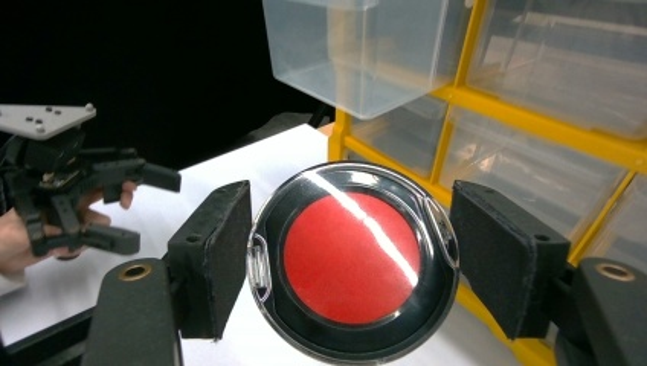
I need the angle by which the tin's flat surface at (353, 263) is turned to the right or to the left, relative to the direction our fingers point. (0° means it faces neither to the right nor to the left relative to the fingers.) to the left by 4 deg
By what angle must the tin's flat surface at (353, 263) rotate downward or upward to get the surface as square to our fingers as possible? turn it downward by 37 deg
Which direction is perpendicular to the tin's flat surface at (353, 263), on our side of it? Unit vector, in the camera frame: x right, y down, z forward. x=-0.04, y=-0.33, z=-0.94
